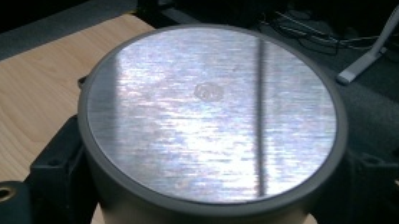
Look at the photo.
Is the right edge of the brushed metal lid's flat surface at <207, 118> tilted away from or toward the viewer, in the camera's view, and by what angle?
Away from the viewer by 9°
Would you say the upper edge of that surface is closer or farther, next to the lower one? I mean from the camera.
Farther
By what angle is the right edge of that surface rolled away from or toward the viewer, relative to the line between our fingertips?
Away from the viewer by 1°
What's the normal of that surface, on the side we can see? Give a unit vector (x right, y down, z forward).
x=0.10, y=-0.66, z=-0.74
